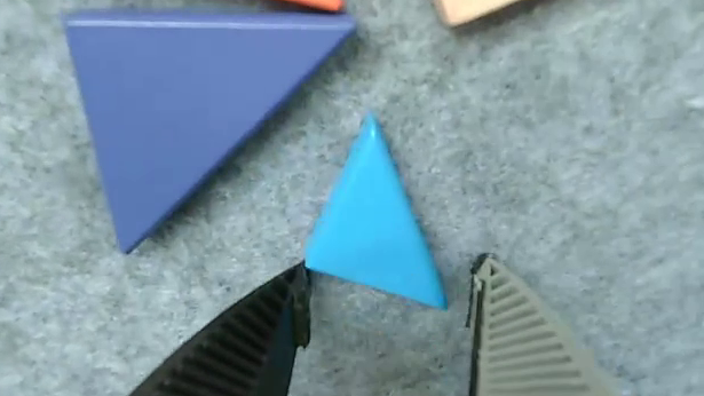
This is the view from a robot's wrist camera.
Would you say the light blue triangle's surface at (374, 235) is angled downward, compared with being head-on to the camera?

yes

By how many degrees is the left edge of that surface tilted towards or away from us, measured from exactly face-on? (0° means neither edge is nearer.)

towards us by 4°

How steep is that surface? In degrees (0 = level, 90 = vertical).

2°

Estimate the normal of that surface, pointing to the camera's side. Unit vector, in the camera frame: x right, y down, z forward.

[0.02, 0.48, -0.88]

